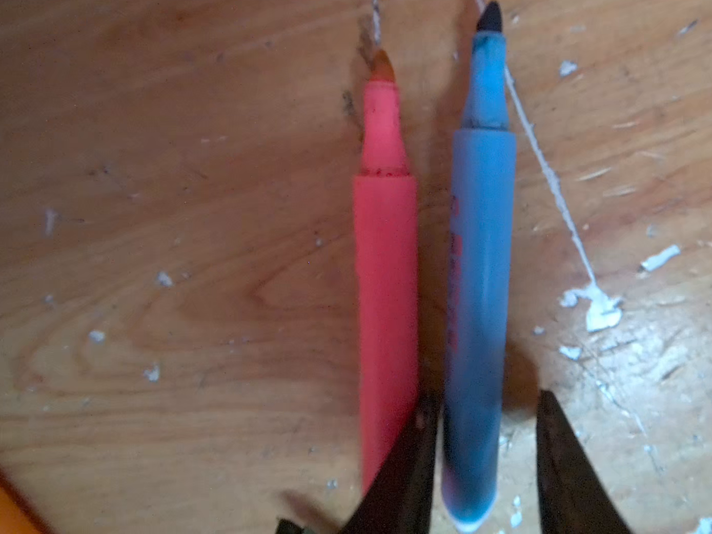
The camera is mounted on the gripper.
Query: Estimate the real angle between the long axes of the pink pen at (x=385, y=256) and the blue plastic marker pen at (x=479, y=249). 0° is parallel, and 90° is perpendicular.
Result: 2 degrees
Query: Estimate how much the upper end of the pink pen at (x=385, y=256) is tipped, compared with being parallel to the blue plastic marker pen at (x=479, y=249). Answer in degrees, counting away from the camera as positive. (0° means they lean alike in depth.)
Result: 0
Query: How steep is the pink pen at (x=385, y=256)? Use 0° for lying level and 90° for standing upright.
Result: 2 degrees
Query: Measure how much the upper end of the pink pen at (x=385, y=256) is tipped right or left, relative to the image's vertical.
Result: left by 1 degree
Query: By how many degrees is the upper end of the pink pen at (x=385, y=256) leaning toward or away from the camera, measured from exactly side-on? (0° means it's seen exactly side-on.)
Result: toward the camera by 18 degrees
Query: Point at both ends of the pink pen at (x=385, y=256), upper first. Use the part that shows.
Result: (x=380, y=50) and (x=392, y=487)
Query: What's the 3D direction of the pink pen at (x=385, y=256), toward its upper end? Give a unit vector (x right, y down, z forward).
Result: [-0.06, -0.96, -0.26]
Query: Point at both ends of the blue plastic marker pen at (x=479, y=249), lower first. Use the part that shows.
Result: (x=468, y=532) and (x=490, y=1)
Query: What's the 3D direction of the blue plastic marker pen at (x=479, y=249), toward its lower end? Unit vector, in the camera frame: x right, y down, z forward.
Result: [0.02, 0.96, 0.26]
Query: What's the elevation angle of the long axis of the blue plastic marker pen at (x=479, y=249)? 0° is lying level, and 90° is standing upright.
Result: 3 degrees
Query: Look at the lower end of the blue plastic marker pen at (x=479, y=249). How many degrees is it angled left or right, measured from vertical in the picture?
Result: left by 2 degrees
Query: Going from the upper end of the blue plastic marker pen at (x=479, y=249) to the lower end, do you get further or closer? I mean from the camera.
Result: further
